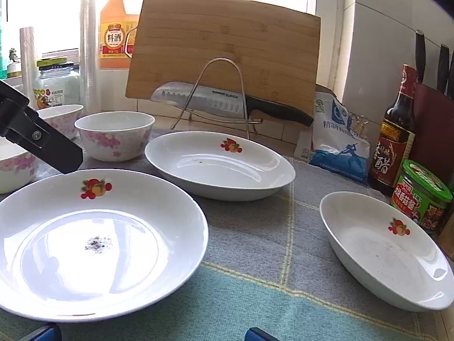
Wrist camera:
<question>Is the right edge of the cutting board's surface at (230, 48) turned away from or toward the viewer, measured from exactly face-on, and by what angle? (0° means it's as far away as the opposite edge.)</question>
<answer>2° toward the viewer</answer>
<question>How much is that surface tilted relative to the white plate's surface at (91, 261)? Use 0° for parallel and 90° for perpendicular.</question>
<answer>70°</answer>
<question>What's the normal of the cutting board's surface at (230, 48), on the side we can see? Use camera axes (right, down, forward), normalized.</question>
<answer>(-0.05, 0.06, -1.00)</answer>
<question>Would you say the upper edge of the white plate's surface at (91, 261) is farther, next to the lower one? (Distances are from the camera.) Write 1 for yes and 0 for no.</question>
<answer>1</answer>
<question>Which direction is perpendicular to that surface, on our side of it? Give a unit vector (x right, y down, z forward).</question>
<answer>(0.16, -0.90, -0.40)</answer>
